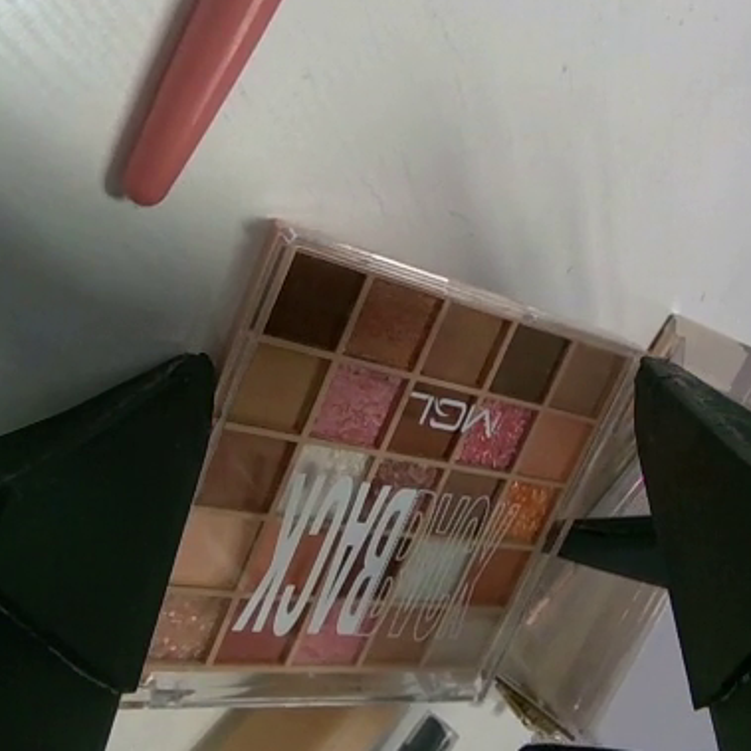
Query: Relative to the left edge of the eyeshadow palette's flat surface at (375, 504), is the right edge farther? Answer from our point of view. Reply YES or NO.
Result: YES
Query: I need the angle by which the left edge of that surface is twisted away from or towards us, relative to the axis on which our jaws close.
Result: 29° towards
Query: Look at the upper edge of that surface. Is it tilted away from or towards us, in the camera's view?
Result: Towards
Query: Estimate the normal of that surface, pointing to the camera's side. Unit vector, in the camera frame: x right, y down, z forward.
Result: [0.40, 0.44, -0.81]
